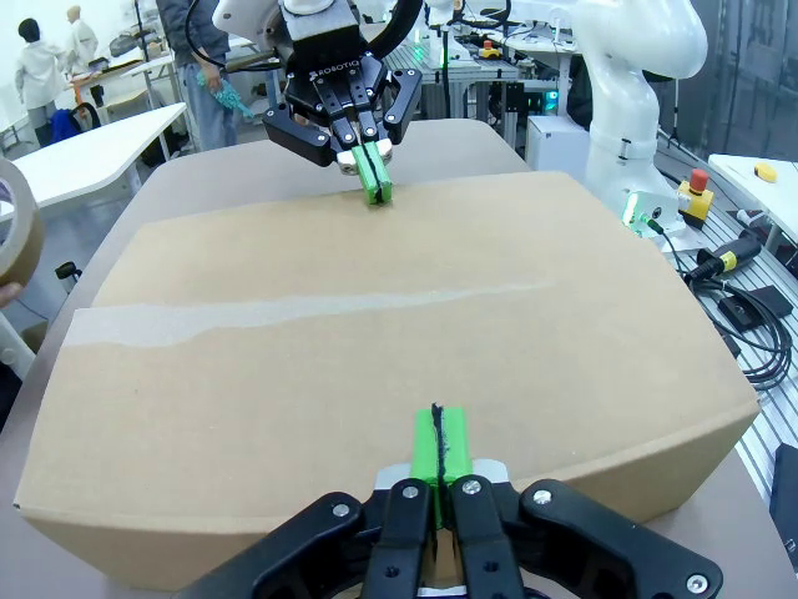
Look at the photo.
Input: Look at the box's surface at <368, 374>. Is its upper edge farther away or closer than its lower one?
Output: Farther away.
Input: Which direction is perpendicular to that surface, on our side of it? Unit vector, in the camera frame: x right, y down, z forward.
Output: (-0.06, -0.76, -0.64)
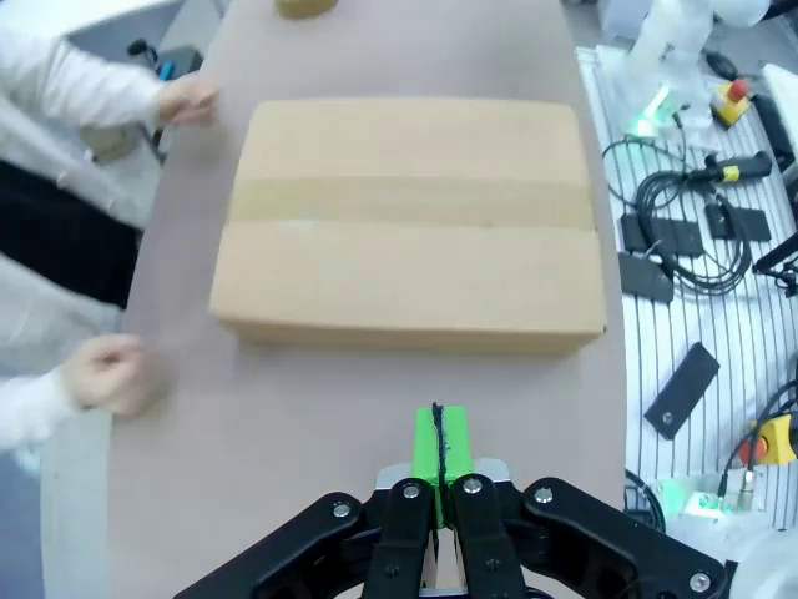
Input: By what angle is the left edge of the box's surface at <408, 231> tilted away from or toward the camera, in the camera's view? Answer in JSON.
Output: {"direction": "away", "degrees": 2}
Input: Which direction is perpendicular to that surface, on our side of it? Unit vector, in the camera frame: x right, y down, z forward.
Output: (-0.05, -0.31, -0.95)
